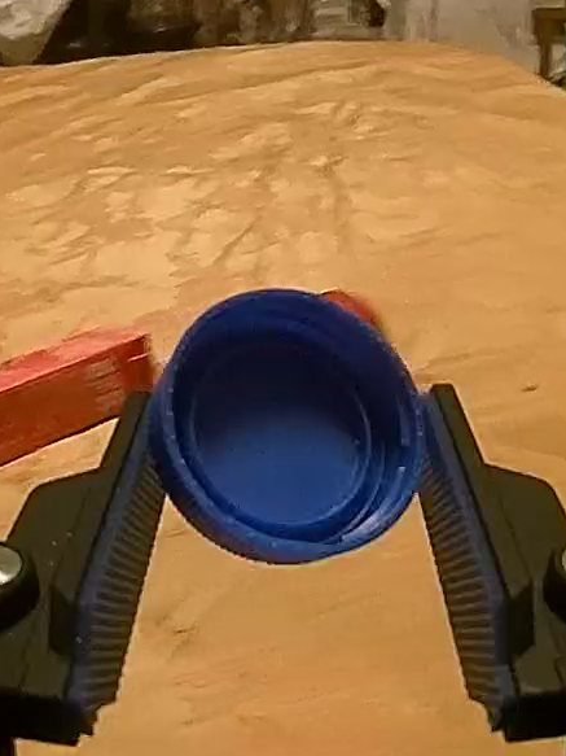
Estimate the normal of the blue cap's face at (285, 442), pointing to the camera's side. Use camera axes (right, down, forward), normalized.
x=0.08, y=-0.47, z=-0.88

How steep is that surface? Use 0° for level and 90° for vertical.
28°

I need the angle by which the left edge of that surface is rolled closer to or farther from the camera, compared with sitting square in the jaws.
closer to the camera by 5°

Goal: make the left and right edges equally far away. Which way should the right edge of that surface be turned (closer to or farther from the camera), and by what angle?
turn it closer to the camera by 5°

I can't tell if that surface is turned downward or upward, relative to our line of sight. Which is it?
upward

